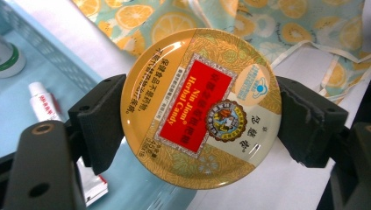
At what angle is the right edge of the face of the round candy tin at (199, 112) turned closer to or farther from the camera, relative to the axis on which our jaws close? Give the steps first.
Normal (right, down, forward): x=0.02, y=-0.01, z=-1.00
Line between the fingertips: x=1.00, y=0.00, z=0.00
Result: farther by 1°
